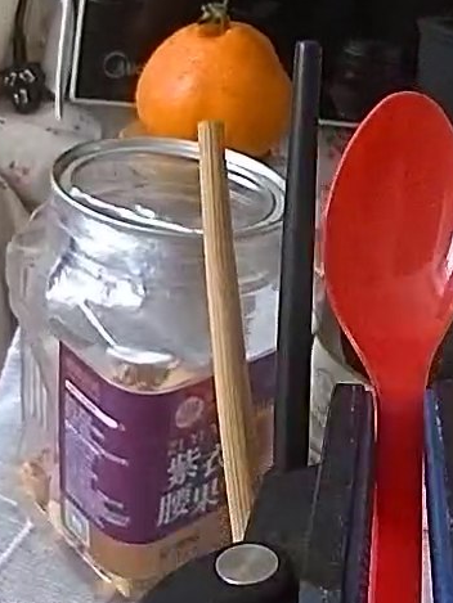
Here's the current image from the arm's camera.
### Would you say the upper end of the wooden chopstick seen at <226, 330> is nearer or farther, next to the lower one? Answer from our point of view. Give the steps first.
Ends: upper <210, 119>; lower <250, 539>
Axis, lower to upper (right, down, forward): x=-0.08, y=-0.99, z=-0.11
Result: nearer

